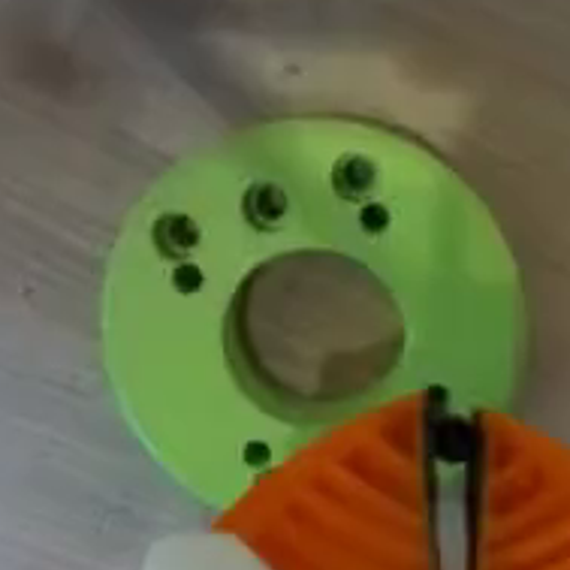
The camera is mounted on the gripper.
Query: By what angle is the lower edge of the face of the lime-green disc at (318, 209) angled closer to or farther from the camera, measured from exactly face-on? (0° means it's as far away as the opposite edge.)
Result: farther from the camera by 7°
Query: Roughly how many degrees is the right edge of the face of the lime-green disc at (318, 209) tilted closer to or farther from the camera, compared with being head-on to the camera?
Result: closer to the camera by 4°
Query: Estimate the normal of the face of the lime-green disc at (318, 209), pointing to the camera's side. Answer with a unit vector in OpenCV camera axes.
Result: (-0.11, 0.20, -0.97)
